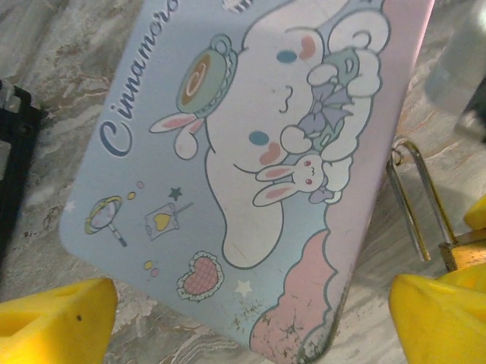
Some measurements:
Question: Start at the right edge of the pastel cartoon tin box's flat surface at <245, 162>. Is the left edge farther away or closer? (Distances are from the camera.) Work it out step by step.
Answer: Normal (right, down, forward): (-0.35, -0.16, -0.92)
Result: farther away

